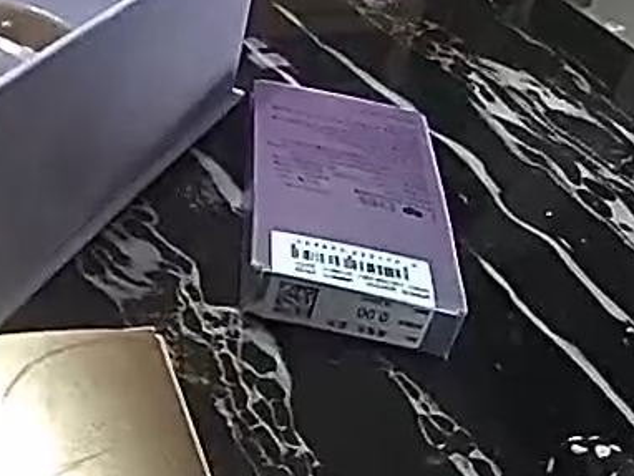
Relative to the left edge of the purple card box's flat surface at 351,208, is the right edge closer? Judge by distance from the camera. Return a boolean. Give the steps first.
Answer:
Normal (right, down, forward): (0.26, -0.78, -0.57)
Result: False
